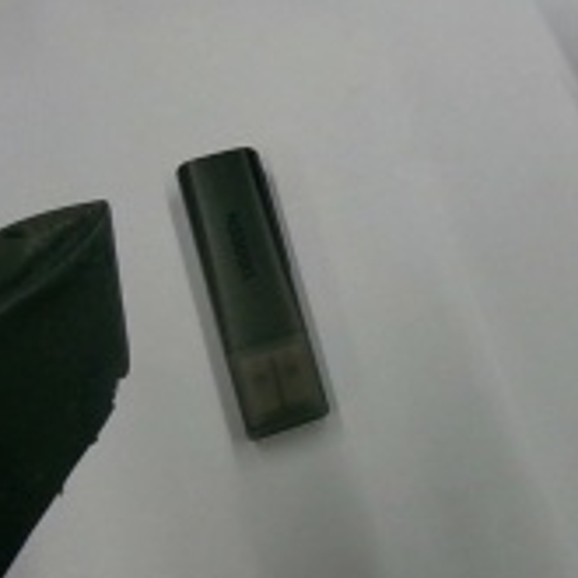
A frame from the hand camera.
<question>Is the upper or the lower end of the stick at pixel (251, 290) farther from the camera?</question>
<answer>Upper.</answer>
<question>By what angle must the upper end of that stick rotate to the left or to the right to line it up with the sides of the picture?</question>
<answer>Turn it right by 15 degrees.</answer>
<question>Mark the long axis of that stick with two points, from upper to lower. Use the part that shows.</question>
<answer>(215, 154) and (288, 429)</answer>
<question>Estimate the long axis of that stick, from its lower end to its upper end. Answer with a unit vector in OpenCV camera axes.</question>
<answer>(-0.26, -0.88, 0.39)</answer>
